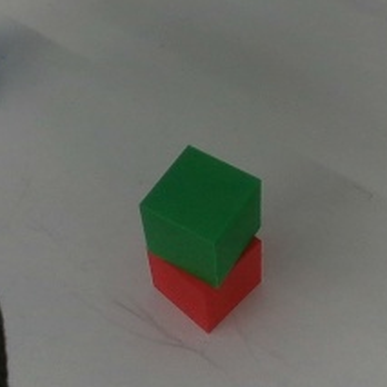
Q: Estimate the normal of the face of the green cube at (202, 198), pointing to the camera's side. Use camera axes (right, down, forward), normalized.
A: [-0.05, -0.53, -0.85]
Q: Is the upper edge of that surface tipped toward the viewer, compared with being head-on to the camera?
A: No
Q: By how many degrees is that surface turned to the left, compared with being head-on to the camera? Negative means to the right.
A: 3
